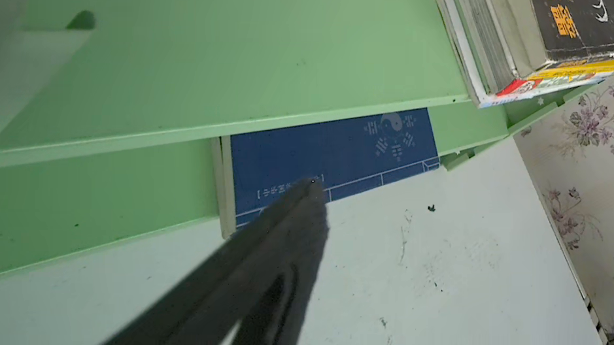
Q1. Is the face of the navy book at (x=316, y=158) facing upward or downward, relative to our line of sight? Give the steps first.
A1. Normal (right, down, forward): x=0.53, y=-0.24, z=-0.81
Result: up

